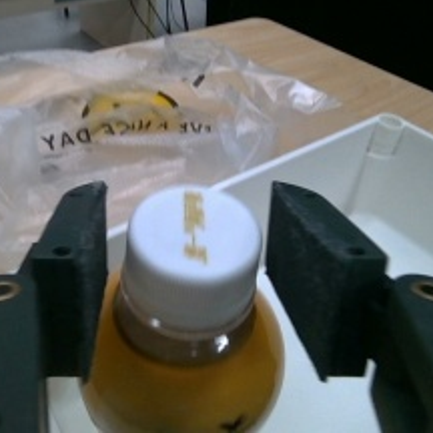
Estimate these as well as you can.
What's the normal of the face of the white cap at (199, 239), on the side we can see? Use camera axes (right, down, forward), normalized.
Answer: [0.18, -0.70, -0.69]
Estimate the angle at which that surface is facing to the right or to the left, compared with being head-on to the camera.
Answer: 12 degrees to the right
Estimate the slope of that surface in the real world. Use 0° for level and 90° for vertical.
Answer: 2 degrees
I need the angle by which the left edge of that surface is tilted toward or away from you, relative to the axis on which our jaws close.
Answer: 4 degrees toward me
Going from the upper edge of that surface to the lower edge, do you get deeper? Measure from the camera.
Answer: No
